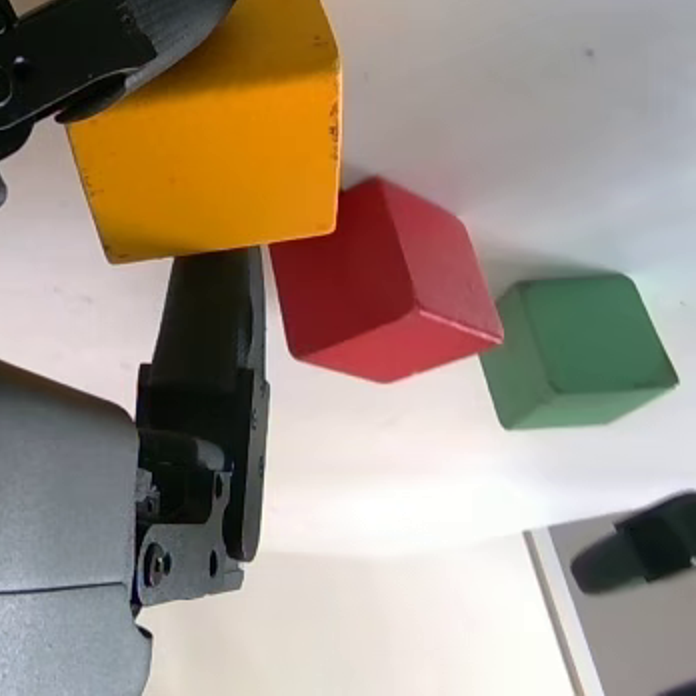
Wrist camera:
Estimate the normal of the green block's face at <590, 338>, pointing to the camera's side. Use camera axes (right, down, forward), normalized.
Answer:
x=0.23, y=-0.36, z=-0.91
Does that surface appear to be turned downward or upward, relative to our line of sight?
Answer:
Upward.
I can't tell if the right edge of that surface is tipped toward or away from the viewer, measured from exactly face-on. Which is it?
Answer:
Away from the viewer.
